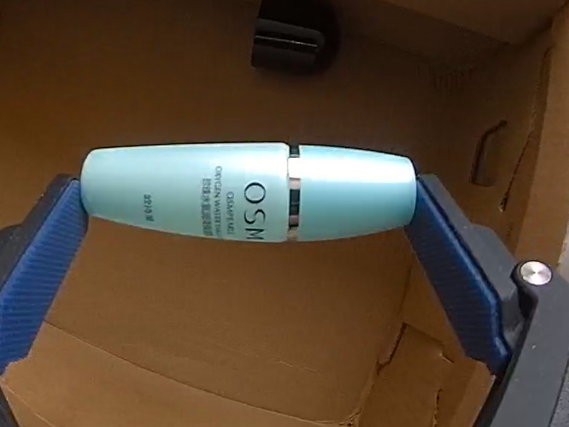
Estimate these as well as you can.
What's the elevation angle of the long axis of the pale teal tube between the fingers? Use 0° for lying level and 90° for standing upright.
1°
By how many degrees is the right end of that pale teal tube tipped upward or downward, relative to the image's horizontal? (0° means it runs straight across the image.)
downward by 3°
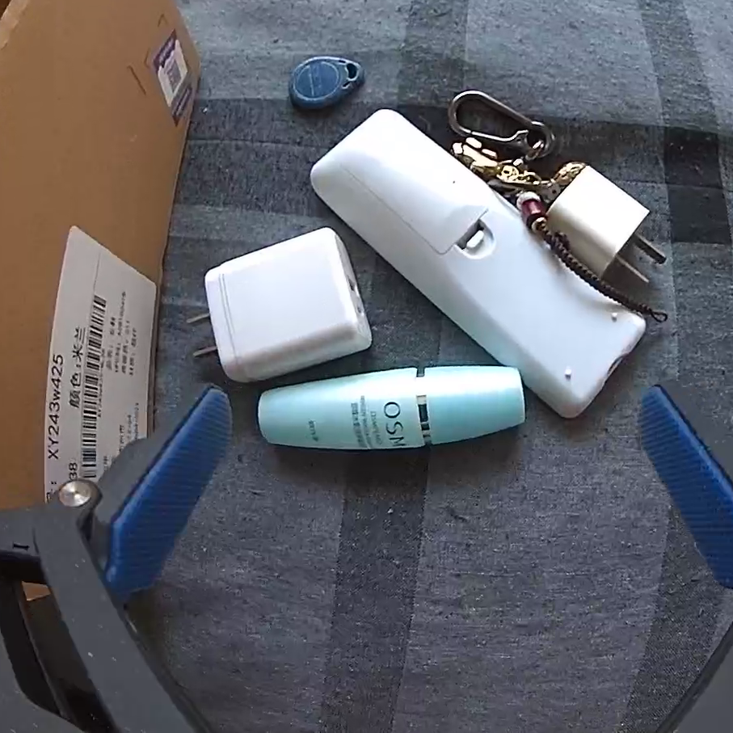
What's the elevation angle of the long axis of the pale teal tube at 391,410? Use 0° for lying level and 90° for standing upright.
1°
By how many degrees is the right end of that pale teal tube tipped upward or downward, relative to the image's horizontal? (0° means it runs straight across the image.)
upward by 6°
